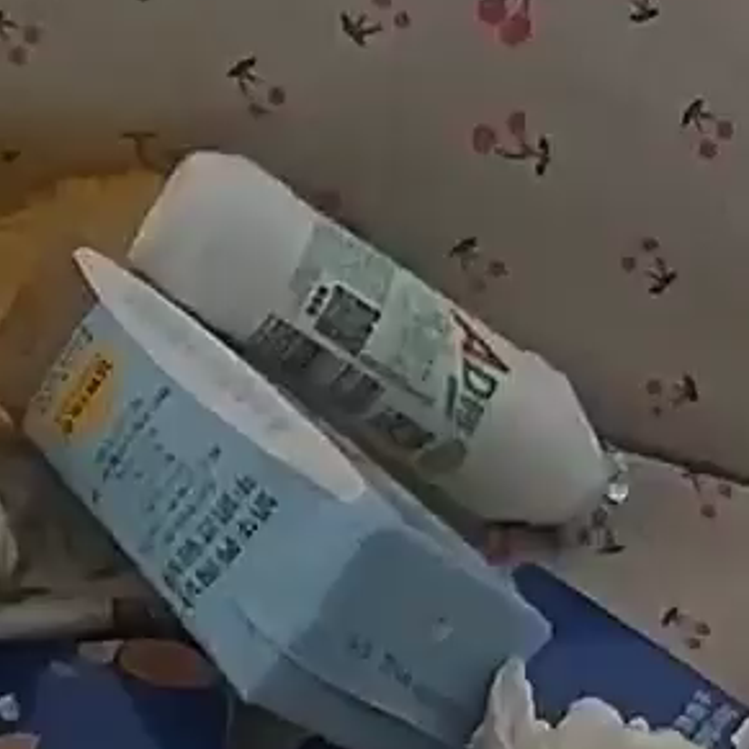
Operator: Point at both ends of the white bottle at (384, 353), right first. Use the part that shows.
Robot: (602, 521) and (158, 196)
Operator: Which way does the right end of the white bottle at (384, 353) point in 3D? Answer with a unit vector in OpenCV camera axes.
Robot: x=0.78, y=0.55, z=0.29
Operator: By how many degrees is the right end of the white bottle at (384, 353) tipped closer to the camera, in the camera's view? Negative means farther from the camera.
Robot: -17
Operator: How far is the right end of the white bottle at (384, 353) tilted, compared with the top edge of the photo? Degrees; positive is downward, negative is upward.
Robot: 36
